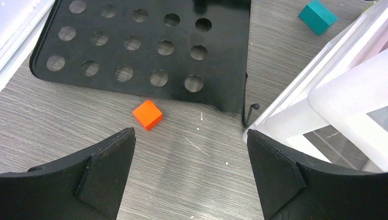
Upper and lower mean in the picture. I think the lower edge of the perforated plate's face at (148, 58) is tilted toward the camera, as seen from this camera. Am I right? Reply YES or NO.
YES
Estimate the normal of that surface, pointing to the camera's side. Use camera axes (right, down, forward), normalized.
x=0.11, y=-0.32, z=-0.94
